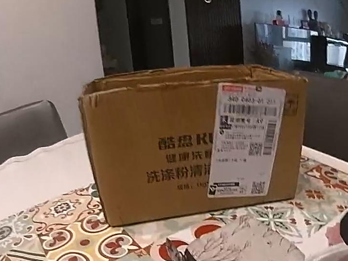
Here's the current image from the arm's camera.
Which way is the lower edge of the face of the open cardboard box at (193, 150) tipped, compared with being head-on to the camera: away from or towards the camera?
away

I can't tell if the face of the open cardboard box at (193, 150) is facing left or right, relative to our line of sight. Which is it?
right

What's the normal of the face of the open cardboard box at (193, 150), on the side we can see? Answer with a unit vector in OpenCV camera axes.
[0.18, 0.30, -0.94]

